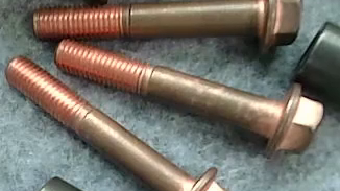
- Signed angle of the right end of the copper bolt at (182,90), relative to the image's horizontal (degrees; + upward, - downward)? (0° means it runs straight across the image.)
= -17
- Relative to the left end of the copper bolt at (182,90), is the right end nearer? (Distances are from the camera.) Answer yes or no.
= Yes.
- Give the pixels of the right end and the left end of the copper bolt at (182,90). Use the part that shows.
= (316,131) and (56,52)
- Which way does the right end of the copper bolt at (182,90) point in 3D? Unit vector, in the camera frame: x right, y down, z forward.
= [0.94, 0.30, -0.17]
